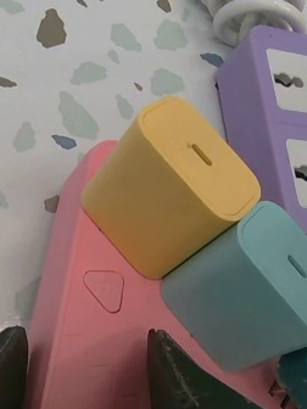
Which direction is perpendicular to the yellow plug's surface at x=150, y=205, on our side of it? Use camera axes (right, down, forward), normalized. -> (-0.49, 0.40, -0.78)
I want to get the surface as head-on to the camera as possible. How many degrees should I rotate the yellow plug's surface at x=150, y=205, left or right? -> Turn it 32° right
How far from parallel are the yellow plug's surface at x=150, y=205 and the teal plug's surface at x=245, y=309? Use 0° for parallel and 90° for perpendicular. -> 3°
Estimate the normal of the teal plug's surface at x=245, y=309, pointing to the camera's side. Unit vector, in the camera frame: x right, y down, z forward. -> (-0.53, 0.39, -0.75)
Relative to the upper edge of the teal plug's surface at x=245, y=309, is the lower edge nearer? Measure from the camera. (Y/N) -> N
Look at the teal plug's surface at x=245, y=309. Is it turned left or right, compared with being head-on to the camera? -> Left
